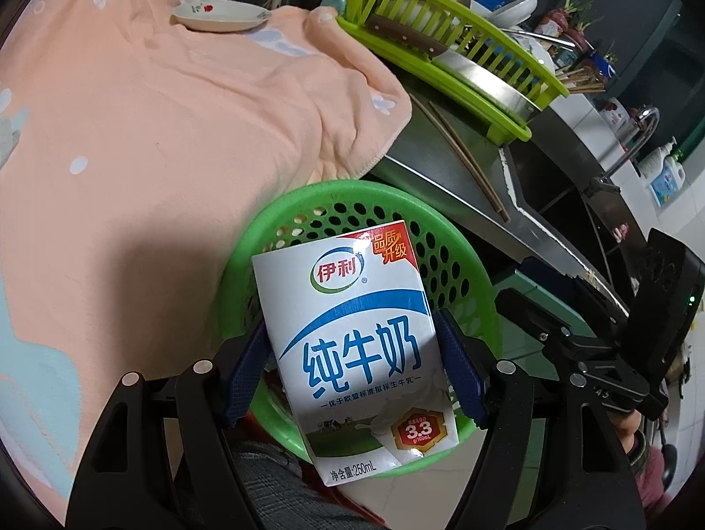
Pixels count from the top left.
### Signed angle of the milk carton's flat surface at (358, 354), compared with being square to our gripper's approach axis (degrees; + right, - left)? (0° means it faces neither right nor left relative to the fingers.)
6

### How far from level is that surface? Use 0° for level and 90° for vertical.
23°.

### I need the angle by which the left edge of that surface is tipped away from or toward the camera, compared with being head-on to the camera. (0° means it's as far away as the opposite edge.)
7° toward.

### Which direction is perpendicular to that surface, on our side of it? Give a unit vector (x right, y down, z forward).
[0.09, -0.19, -0.98]

